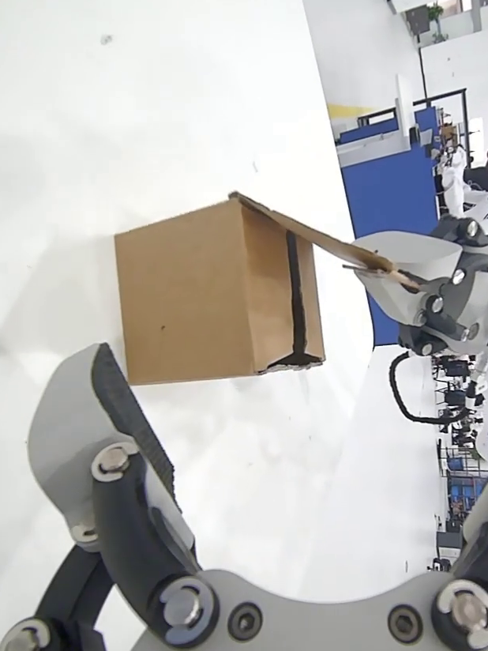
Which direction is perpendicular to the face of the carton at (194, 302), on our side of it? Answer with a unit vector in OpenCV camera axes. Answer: x=-0.54, y=-0.02, z=-0.84
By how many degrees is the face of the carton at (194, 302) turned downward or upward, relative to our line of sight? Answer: Up by 5°
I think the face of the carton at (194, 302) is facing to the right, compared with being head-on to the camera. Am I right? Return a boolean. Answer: False
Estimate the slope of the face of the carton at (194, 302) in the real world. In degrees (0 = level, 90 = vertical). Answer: 90°
